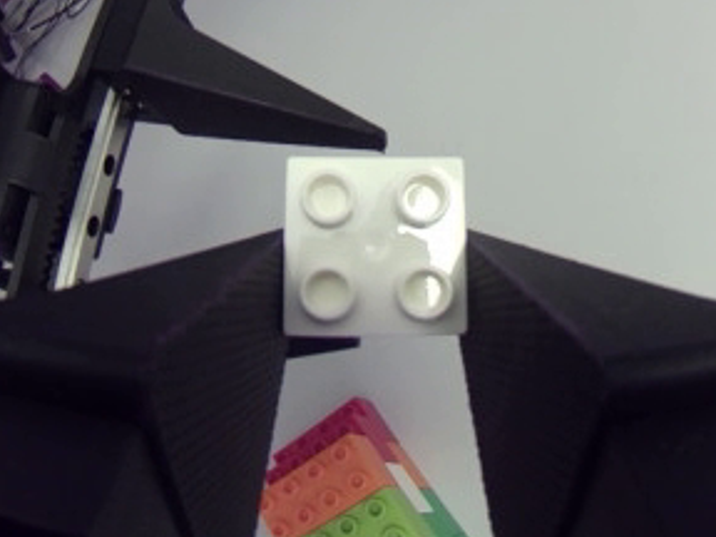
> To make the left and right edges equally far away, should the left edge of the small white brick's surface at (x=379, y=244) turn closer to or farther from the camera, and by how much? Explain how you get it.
Normal (right, down, forward): x=0.01, y=-0.02, z=-1.00
Result: Turn it farther from the camera by 3°
